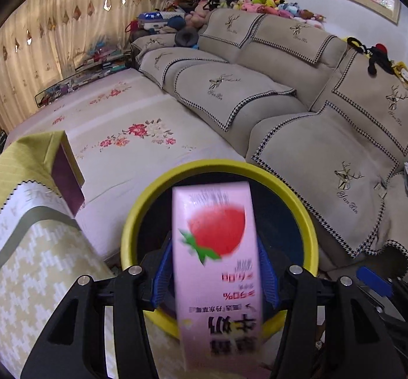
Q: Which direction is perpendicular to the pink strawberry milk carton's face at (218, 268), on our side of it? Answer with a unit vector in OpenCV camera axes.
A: x=-0.07, y=-0.40, z=-0.91
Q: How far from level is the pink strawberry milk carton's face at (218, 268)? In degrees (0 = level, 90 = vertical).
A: 12 degrees.
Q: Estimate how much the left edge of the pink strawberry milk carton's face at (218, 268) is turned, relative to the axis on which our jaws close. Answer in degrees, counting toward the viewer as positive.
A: -2
